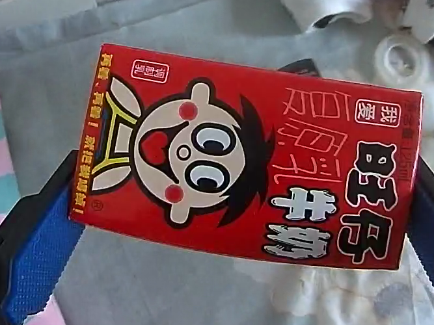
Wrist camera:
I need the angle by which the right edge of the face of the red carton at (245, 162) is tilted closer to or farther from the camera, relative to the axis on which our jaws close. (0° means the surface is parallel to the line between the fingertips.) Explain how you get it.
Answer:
Normal (right, down, forward): (-0.07, -0.03, -1.00)
Line between the fingertips: (1.00, 0.01, -0.05)
Result: 1 degree closer to the camera
